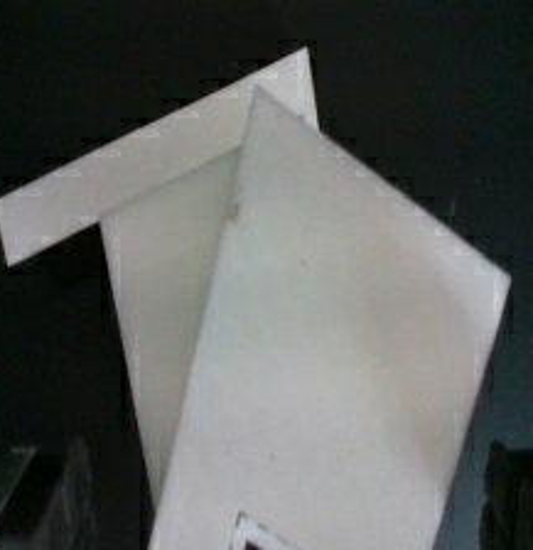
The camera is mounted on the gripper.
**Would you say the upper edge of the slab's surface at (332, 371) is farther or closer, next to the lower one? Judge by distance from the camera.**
closer

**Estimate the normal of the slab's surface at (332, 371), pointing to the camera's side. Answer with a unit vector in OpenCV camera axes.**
[0.01, 0.18, -0.98]

